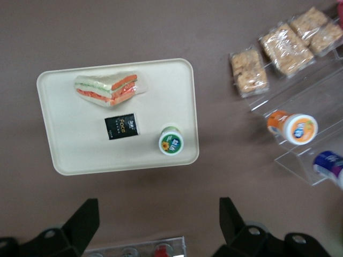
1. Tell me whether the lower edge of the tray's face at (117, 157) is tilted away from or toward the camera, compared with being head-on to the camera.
away
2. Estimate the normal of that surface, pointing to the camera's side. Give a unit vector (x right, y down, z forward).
(0.01, 0.18, -0.98)
